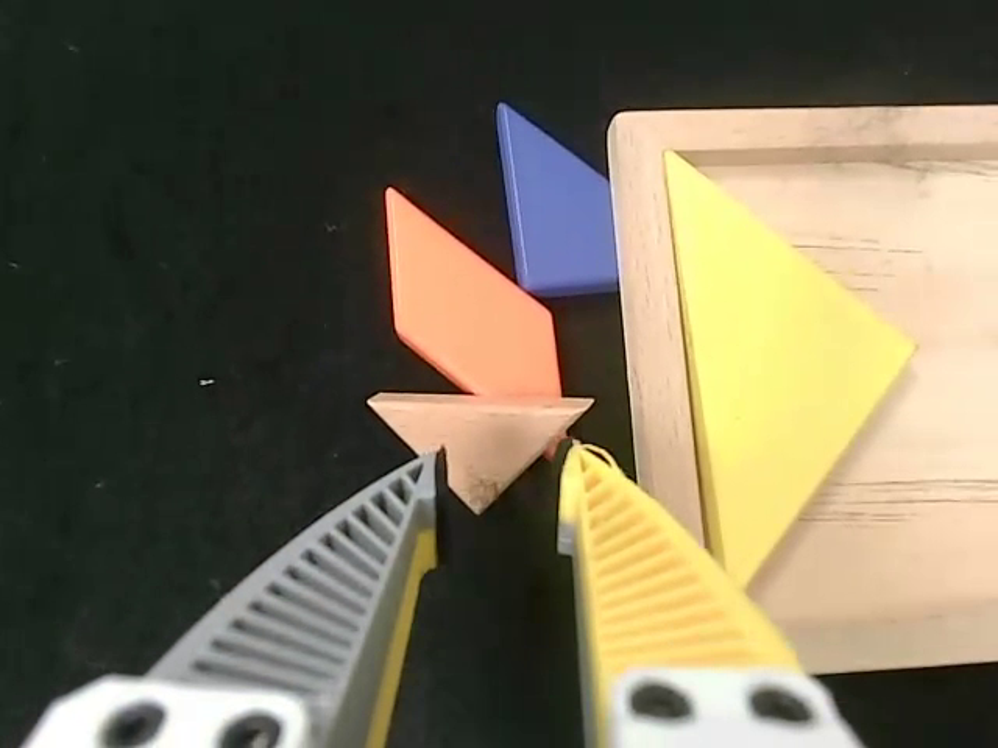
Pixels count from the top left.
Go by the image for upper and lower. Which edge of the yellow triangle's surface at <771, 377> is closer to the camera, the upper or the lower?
lower
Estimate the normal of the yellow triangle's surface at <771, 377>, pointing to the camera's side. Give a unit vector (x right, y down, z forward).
(-0.02, -0.22, -0.98)
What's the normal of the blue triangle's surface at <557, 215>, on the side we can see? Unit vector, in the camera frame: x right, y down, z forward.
(0.04, -0.22, -0.98)
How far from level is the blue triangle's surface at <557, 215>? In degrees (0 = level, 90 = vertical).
2°
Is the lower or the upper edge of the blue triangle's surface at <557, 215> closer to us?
lower
